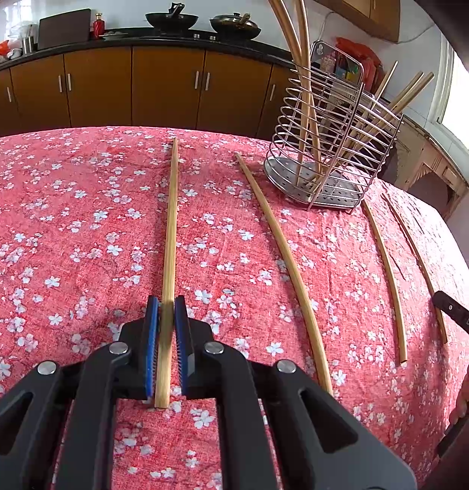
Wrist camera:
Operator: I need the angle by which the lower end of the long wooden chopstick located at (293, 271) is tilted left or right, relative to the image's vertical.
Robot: 21 degrees right
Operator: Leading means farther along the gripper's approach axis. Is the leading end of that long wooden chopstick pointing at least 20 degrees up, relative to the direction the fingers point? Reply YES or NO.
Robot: YES
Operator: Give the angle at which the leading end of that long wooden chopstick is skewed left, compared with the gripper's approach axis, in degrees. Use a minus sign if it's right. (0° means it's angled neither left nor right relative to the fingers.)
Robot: 4
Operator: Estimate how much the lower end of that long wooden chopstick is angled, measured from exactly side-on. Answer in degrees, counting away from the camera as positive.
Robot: -35
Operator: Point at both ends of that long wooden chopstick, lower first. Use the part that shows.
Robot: (328, 396) and (236, 153)
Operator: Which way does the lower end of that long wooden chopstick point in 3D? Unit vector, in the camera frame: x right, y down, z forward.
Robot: (0.23, 0.77, -0.59)
